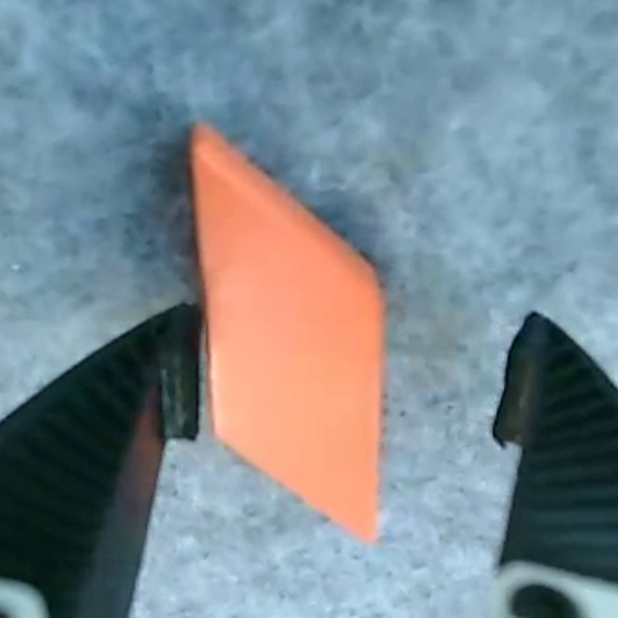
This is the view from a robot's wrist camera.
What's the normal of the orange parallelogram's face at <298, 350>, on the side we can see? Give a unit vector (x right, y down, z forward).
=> (0.09, 0.55, -0.83)
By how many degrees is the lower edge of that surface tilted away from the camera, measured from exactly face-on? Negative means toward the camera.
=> 36
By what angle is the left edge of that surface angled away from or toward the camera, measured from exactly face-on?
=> 5 degrees toward
